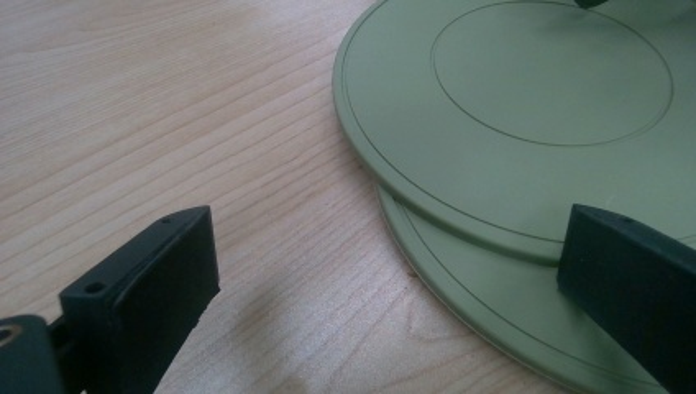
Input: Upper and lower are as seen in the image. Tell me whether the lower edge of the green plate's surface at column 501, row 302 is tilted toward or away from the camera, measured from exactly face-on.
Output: toward
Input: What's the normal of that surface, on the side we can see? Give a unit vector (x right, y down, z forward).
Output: (0.02, -0.58, -0.81)
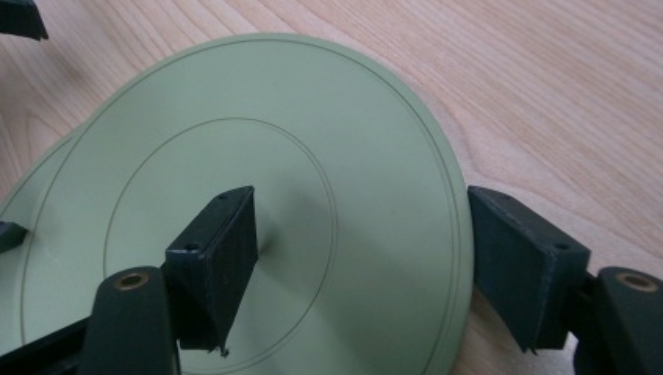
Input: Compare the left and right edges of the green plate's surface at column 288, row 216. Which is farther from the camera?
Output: left
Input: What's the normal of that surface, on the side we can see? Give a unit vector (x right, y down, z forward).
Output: (-0.20, -0.25, -0.95)
